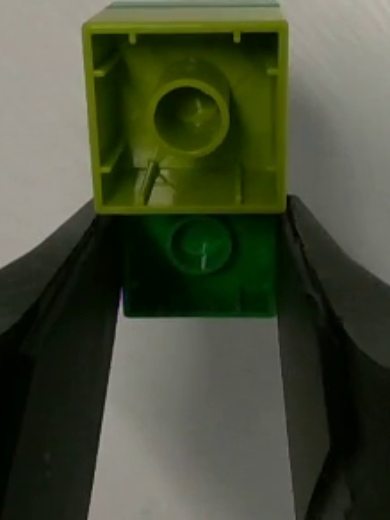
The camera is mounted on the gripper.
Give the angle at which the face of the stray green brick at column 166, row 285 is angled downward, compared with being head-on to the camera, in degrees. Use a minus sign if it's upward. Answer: 31
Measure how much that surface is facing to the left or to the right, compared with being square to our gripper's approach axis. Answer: Left by 3 degrees.
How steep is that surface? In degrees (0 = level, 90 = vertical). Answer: 15 degrees.
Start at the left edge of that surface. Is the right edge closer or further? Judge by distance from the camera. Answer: Closer.
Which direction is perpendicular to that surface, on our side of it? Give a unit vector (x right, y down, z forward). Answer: [-0.10, 0.48, -0.87]
